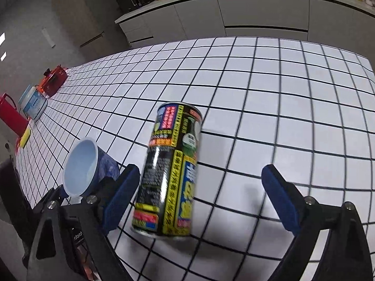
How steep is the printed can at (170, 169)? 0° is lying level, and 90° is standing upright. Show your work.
Ends: upper (182, 102); lower (161, 236)
Axis, lower to upper (right, down, forward): x=0.12, y=-0.89, z=0.44
Up: x=-0.33, y=-0.46, z=-0.82
Result: 1°
